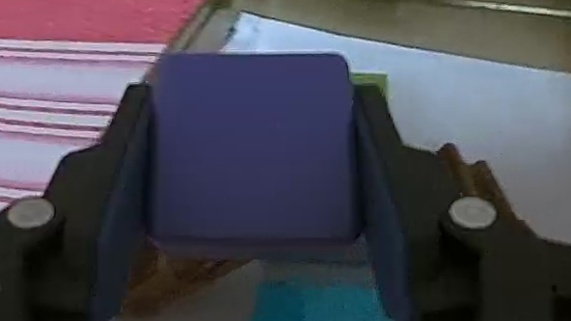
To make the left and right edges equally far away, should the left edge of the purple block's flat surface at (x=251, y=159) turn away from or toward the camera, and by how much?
turn it 3 degrees toward the camera

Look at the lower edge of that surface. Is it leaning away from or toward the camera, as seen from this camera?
toward the camera

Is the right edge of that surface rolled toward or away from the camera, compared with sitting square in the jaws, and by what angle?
3 degrees toward the camera

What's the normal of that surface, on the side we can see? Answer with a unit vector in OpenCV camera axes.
(0.01, -0.25, -0.97)

